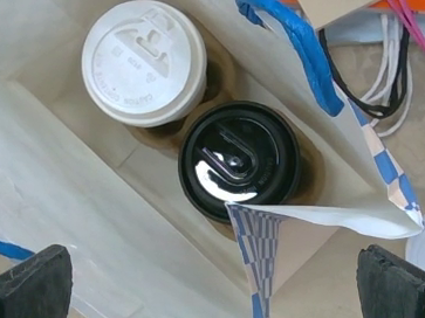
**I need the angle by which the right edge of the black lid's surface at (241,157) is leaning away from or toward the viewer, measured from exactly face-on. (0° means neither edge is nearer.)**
4 degrees toward

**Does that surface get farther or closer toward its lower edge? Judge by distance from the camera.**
Closer

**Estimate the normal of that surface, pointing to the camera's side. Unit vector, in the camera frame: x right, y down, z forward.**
[-0.13, -0.32, -0.94]

